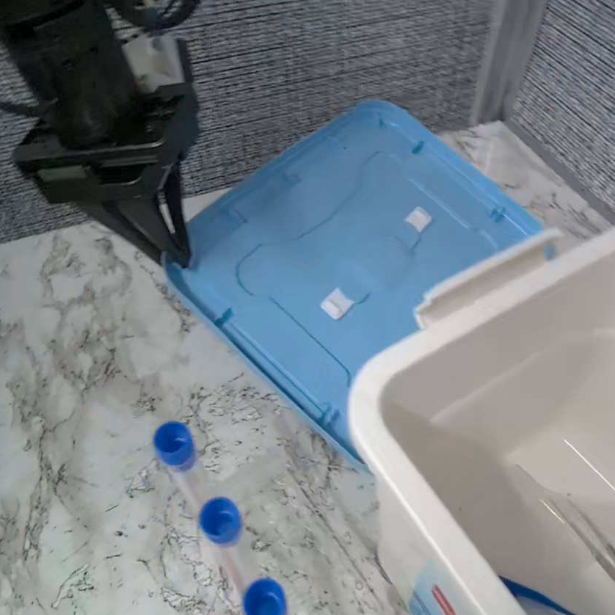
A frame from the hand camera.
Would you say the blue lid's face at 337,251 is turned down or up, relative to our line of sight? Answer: Up
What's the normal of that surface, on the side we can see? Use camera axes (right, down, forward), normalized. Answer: (-0.04, -0.57, -0.82)
